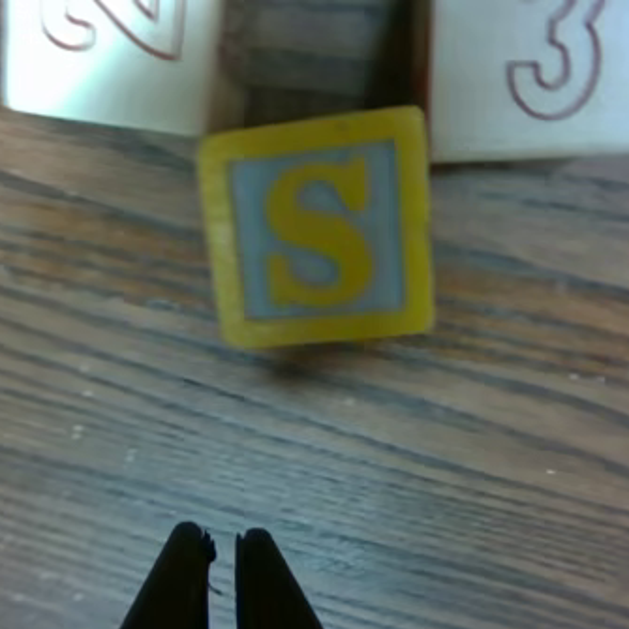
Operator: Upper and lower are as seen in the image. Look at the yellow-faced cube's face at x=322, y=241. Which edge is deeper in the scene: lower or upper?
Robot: the lower edge
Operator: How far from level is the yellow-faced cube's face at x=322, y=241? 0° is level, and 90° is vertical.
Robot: 1°
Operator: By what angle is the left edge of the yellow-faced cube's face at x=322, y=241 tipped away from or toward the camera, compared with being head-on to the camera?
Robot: away from the camera by 3°
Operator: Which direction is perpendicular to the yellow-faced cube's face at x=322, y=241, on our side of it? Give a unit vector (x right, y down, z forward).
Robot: (-0.07, 0.26, -0.96)
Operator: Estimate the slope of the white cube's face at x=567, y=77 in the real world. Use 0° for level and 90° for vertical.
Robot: 0°
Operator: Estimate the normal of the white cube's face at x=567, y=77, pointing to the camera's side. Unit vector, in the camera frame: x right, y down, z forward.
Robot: (-0.04, 0.26, -0.96)
